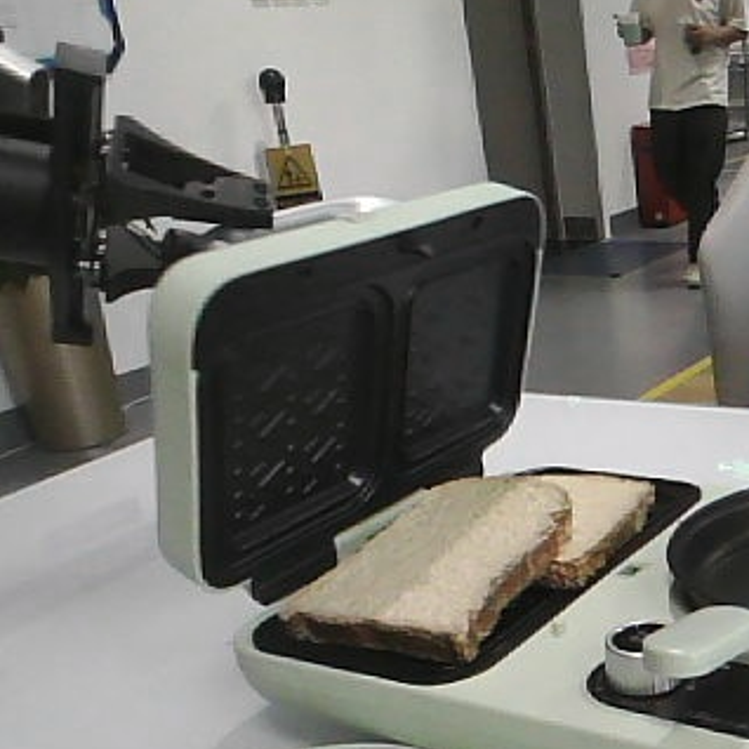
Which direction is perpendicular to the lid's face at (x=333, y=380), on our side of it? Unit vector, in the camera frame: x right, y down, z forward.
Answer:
[0.70, 0.47, -0.54]
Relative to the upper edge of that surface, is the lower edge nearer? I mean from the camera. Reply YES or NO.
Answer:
NO
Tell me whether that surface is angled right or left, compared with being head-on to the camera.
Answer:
right
